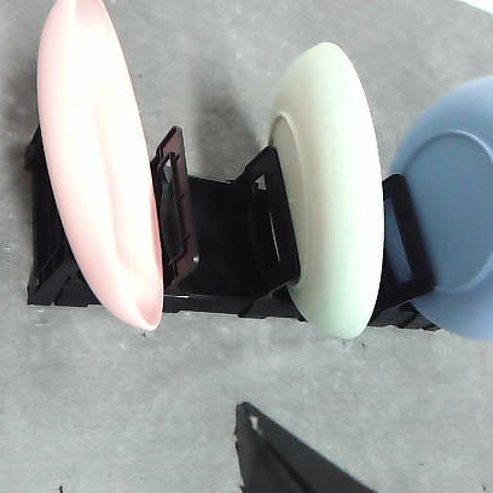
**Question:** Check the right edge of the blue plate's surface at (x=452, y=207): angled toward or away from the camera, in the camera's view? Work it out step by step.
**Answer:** Normal (right, down, forward): [-0.90, 0.01, -0.43]
Result: toward

